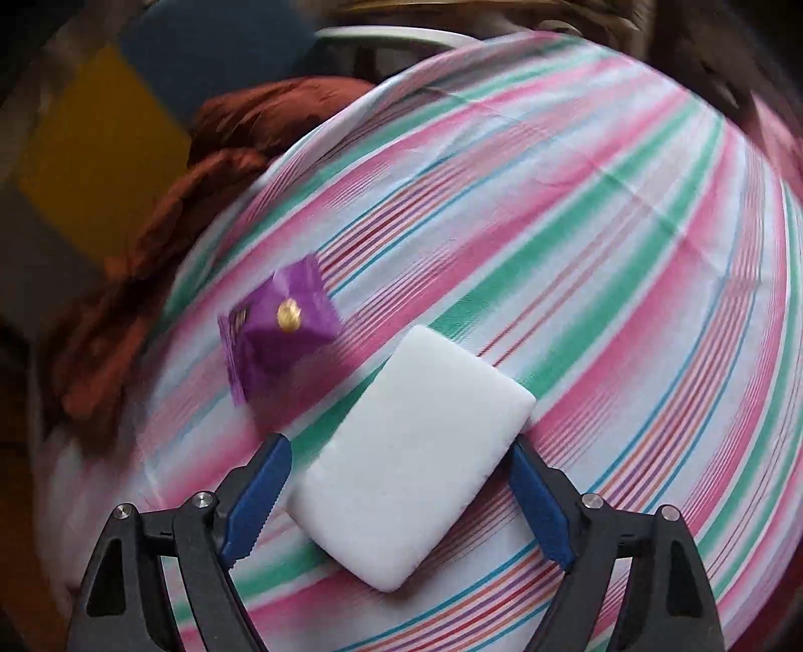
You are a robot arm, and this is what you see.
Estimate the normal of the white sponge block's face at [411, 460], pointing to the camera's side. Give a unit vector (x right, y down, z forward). (-0.19, -0.40, -0.90)
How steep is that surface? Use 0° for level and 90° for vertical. 2 deg
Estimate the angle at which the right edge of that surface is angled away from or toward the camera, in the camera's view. 9 deg toward
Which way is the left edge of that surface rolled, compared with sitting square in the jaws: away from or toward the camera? away
